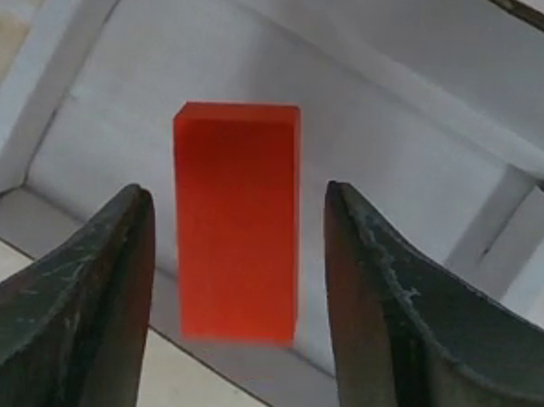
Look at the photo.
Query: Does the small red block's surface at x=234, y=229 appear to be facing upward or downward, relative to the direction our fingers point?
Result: Up
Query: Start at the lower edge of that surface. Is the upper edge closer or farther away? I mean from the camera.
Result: Closer
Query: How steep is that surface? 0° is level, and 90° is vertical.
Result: 7 deg
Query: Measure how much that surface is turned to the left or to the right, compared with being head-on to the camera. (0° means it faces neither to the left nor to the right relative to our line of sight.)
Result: Left by 4 deg
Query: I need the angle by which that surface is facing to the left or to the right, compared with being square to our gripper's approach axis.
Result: Left by 3 deg
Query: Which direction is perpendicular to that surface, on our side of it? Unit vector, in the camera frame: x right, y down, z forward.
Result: x=-0.02, y=0.34, z=-0.94
